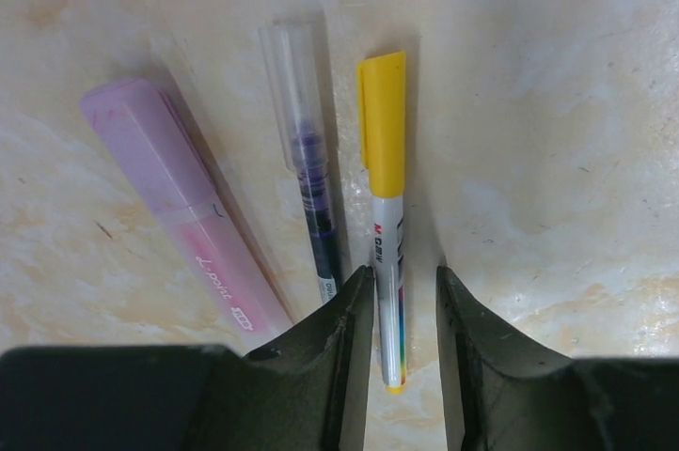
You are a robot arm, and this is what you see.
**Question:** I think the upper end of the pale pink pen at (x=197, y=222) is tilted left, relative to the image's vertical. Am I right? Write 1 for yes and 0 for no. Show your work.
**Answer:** Ends: upper (x=110, y=83); lower (x=272, y=340)
Result: 1

